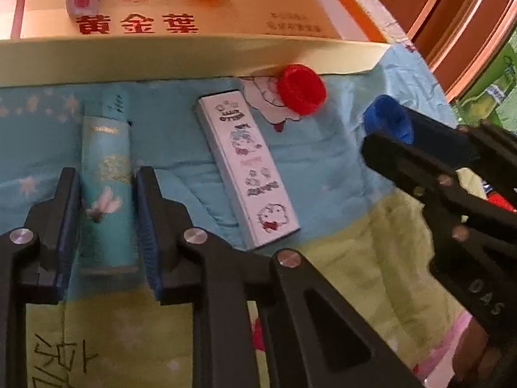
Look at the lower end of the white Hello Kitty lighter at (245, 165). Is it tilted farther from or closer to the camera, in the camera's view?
Closer to the camera

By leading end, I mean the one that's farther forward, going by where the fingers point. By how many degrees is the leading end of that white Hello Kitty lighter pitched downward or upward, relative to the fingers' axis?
Upward by 38°

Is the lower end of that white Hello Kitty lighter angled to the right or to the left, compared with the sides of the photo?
To the right

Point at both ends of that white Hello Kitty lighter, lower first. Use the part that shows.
(273, 241) and (212, 91)

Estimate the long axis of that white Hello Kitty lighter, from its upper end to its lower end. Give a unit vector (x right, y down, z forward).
x=0.38, y=0.91, z=-0.16

